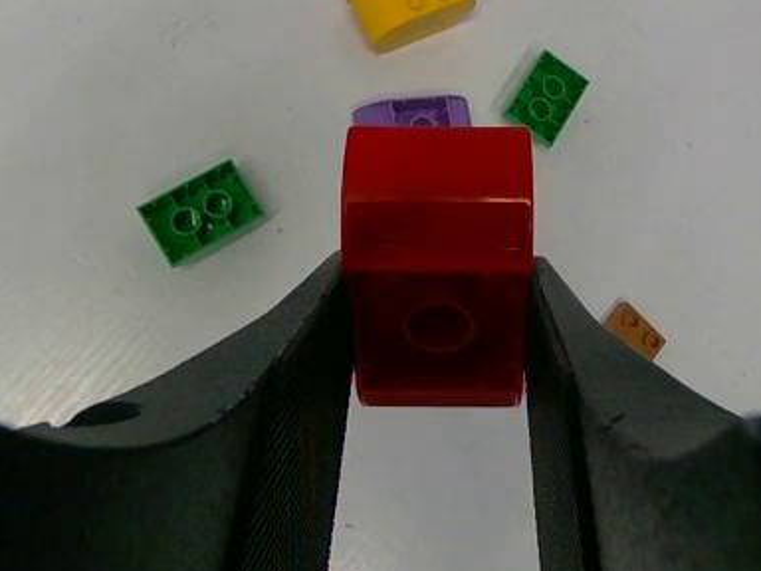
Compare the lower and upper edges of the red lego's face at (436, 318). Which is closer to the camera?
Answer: Upper
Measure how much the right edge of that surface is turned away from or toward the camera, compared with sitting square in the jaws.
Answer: Away by 1°
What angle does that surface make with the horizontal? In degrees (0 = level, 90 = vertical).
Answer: 53°
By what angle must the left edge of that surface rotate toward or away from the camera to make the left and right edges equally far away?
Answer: Turn it toward the camera by 2°
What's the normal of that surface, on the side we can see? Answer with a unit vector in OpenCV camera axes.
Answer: (-0.08, 0.69, -0.72)
